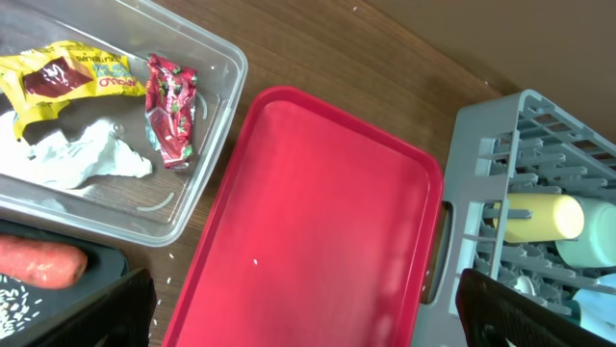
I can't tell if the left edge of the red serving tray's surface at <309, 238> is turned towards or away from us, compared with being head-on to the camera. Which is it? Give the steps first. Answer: Normal (right, down, forward): (0.37, -0.11, -0.92)
Result: Towards us.
